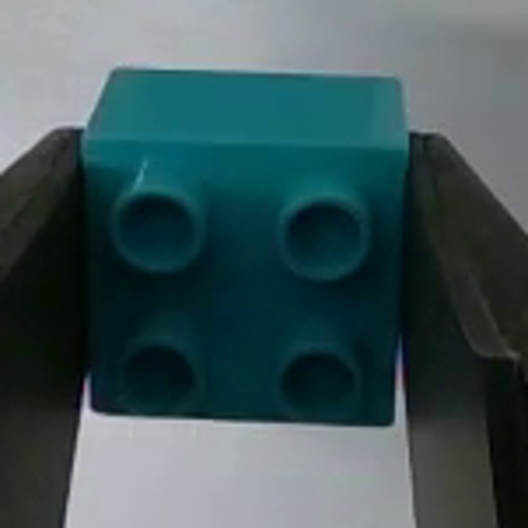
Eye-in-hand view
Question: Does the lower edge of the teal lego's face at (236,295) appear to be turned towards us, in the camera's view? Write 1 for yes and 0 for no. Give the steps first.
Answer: Normal (right, down, forward): [-0.01, 0.45, -0.89]
Result: 0

